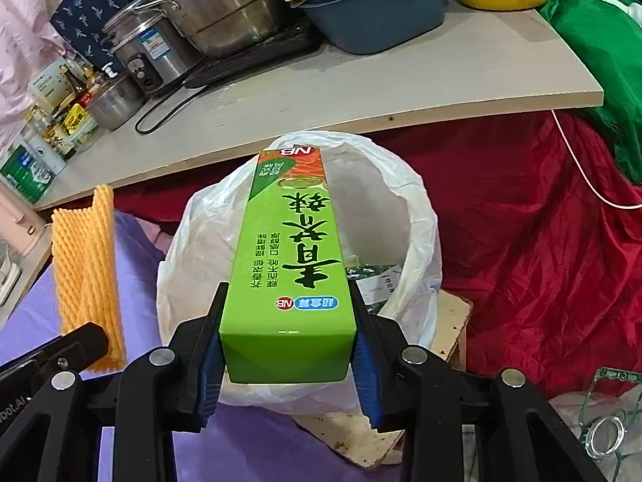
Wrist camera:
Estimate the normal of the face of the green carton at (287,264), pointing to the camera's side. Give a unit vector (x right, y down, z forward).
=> [0.04, -0.79, -0.61]
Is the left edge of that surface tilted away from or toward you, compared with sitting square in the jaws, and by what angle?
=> away from me by 1 degree
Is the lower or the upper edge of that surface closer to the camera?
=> the lower edge
